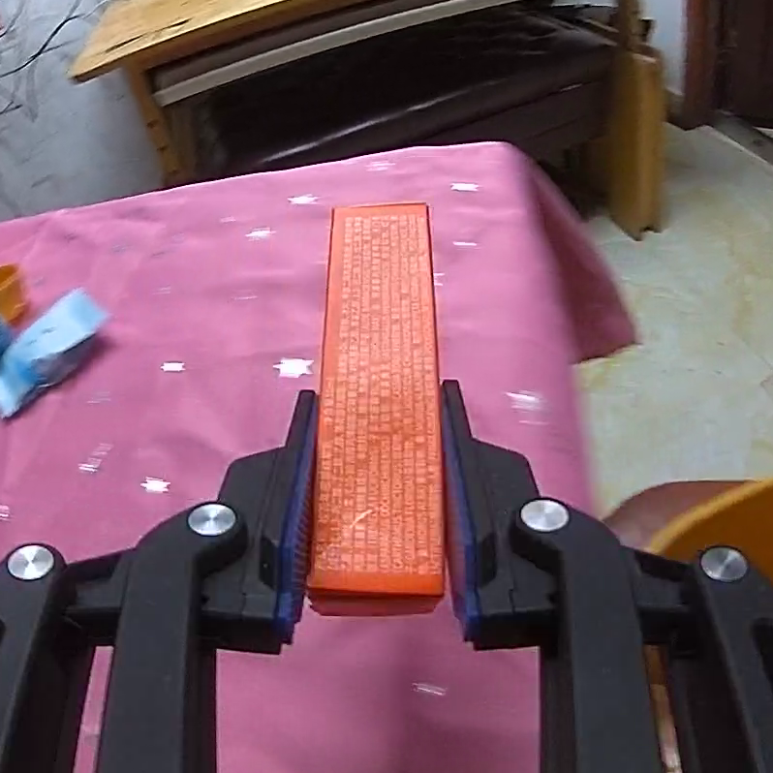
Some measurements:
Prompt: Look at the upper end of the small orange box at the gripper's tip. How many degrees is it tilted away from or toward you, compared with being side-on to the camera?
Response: 29 degrees away from me

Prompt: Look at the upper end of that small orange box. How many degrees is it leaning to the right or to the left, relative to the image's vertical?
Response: 0 degrees

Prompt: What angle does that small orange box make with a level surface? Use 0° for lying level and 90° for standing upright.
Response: 11 degrees

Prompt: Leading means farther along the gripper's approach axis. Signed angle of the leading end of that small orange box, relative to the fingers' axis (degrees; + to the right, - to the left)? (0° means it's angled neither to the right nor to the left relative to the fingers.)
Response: 0

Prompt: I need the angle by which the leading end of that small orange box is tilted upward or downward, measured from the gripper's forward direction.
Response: 35 degrees upward

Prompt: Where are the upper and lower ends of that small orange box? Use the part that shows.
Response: x=379, y=203 and x=380, y=615

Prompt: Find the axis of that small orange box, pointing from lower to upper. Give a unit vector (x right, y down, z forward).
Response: [-0.01, -0.88, 0.47]

